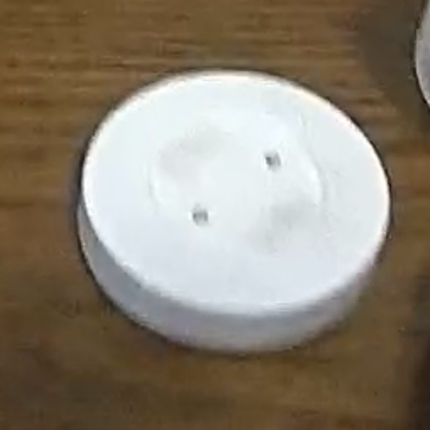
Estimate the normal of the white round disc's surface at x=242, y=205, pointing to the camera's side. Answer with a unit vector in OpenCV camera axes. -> (0.10, -0.59, -0.80)
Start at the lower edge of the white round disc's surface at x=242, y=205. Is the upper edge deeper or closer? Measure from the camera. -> Deeper.
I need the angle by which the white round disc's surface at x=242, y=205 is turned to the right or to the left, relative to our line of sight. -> 8 degrees to the right.
